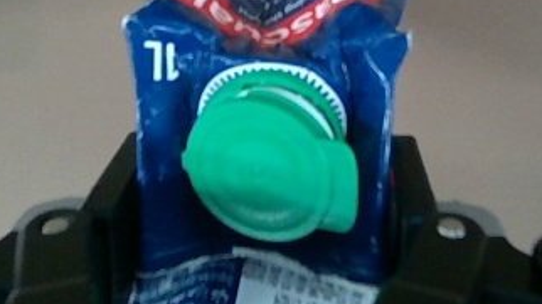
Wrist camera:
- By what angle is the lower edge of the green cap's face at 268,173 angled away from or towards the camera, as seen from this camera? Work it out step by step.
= Normal (right, down, forward): (-0.21, 0.47, -0.86)
Result: 31° away.
